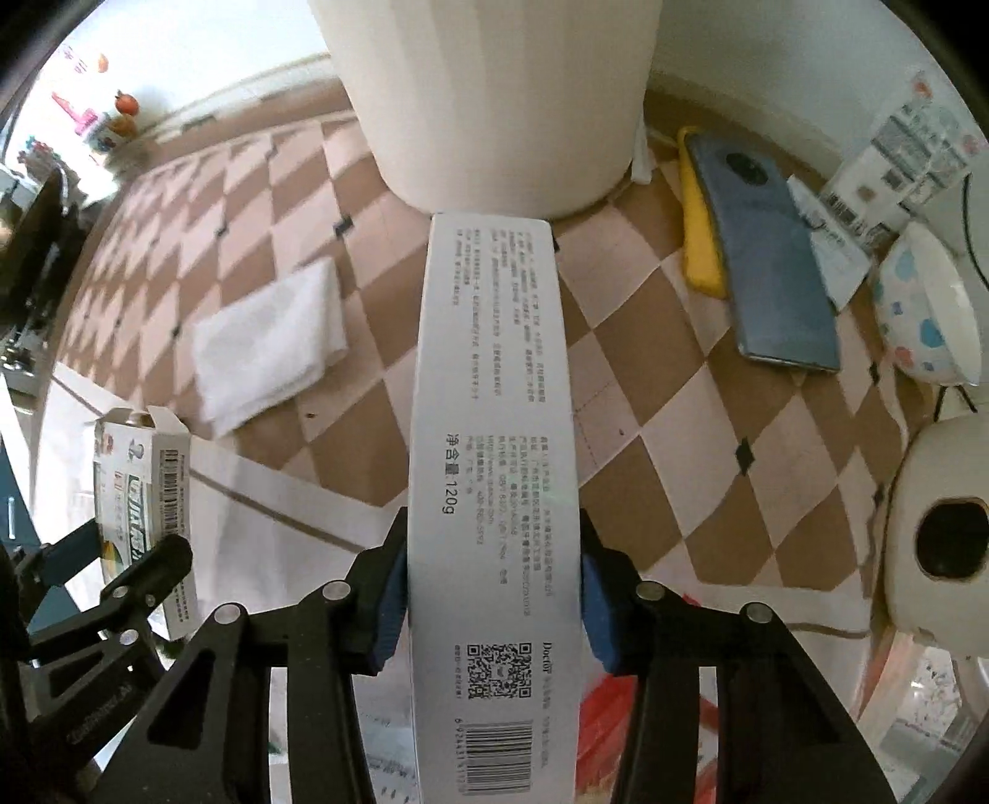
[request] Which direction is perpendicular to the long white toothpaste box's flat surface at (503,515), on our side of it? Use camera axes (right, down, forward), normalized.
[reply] [0.09, -0.35, -0.93]
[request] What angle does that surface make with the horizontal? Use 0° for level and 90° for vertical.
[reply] 11 degrees
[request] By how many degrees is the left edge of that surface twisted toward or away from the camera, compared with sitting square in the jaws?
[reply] toward by 5 degrees
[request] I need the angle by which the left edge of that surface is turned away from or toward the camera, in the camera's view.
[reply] toward by 7 degrees
